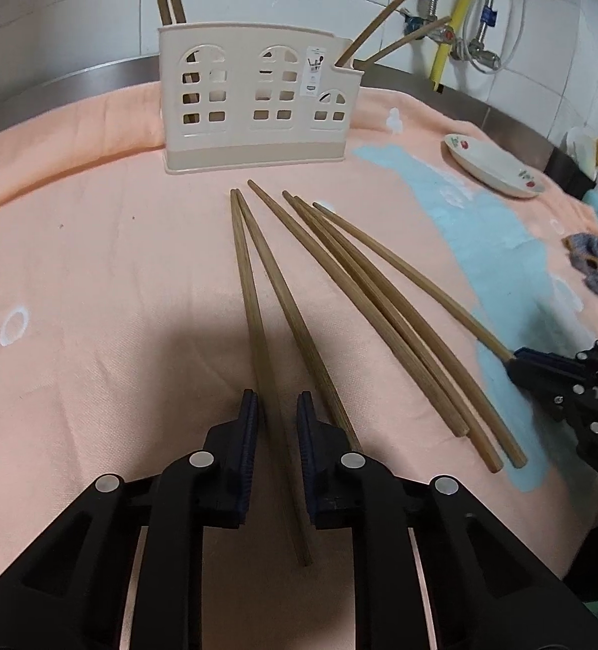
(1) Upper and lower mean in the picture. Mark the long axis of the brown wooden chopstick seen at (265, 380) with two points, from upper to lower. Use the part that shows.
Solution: (231, 190) and (305, 566)
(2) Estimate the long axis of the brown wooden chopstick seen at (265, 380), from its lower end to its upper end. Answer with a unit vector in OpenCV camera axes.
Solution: x=-0.23, y=-0.80, z=0.56
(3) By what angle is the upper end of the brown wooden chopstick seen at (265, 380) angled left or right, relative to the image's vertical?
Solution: 11 degrees left.
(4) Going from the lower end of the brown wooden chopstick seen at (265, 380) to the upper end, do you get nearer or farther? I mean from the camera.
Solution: Farther.
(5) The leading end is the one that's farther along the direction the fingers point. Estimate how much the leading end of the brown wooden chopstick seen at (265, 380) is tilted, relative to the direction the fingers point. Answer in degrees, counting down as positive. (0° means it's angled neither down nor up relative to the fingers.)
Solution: -38
